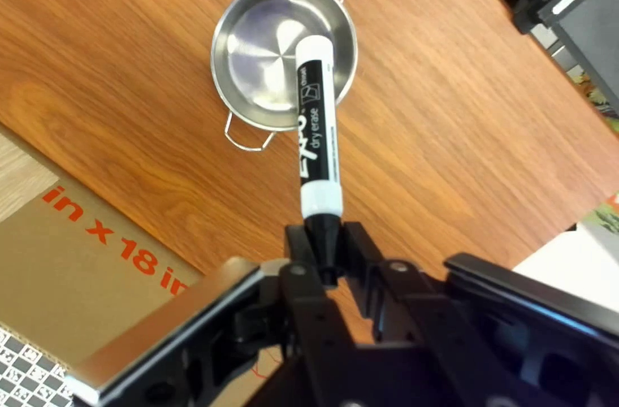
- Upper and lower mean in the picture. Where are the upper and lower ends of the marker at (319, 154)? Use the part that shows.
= (314, 35) and (324, 265)
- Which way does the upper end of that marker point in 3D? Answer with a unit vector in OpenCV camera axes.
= [-0.03, -0.95, 0.32]
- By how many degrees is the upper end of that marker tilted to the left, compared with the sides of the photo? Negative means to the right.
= 3
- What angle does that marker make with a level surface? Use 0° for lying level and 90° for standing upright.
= 40°.
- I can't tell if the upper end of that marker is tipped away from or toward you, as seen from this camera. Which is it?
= Away.
